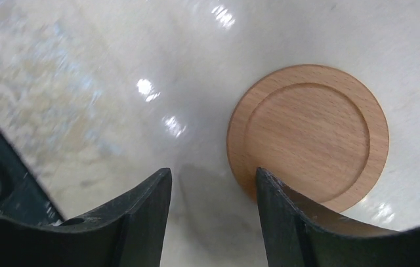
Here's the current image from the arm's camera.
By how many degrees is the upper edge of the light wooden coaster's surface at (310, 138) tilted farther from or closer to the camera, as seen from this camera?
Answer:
4° closer
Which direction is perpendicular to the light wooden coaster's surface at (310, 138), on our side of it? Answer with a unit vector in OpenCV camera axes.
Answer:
(-0.21, 0.05, -0.98)
